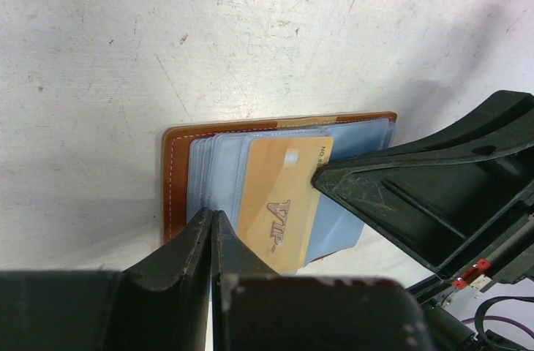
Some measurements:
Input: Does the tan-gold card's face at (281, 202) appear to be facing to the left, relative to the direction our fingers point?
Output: No
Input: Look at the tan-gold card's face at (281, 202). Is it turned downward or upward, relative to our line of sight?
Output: Down
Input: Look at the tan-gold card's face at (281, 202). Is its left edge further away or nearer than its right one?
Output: Nearer
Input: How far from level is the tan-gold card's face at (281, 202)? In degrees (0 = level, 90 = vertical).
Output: 6°
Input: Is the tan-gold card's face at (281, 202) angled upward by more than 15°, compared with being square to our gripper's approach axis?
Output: Yes
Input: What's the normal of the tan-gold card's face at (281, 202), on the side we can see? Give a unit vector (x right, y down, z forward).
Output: [0.56, 0.37, -0.74]
